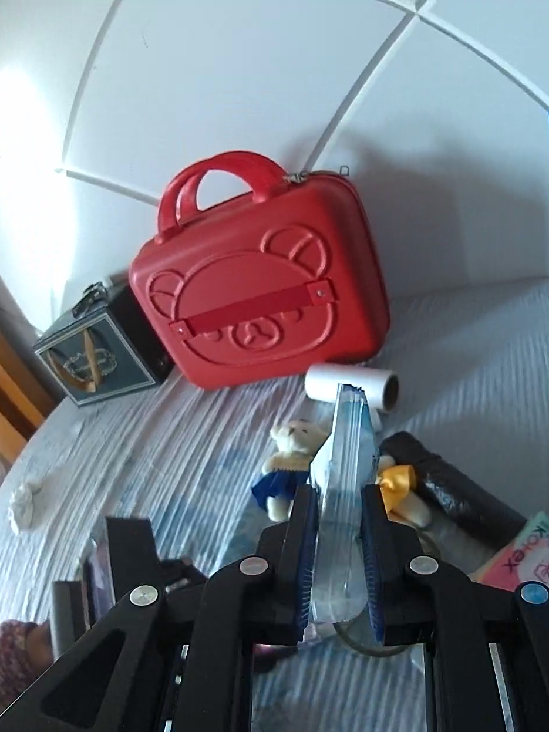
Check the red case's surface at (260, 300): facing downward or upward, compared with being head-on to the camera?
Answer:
Downward
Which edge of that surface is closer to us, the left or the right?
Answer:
The right edge
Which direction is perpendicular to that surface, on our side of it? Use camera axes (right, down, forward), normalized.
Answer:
[-0.22, 0.62, -0.76]
